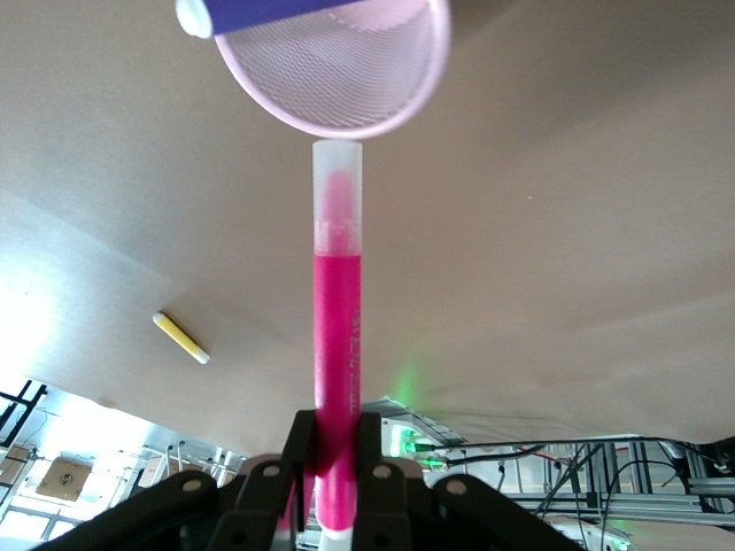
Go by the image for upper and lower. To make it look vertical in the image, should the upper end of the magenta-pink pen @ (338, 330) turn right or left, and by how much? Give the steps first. Ends: upper (340, 140); lower (337, 539)
Result: Turn it 1° left.
